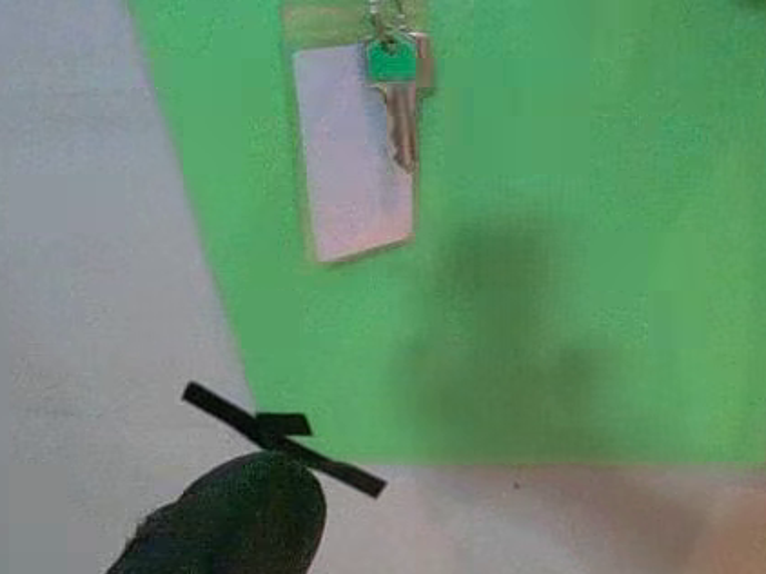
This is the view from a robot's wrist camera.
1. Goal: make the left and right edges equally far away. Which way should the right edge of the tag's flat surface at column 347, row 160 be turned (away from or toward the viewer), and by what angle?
turn it 26 degrees toward the viewer
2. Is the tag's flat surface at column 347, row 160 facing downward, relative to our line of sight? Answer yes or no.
yes
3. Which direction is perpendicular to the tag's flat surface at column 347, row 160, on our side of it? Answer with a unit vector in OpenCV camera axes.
(0.47, 0.30, -0.83)
